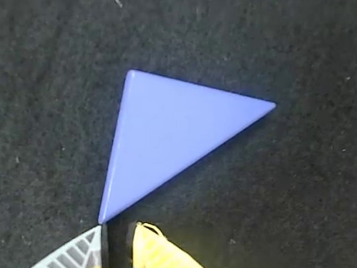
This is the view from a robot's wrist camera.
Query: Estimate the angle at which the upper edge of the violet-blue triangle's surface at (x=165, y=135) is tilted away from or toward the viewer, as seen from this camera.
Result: away by 2°
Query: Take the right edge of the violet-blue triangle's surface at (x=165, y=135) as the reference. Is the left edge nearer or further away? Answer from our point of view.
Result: nearer
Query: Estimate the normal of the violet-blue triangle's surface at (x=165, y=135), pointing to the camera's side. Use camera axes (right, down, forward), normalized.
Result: [0.19, -0.03, -0.98]
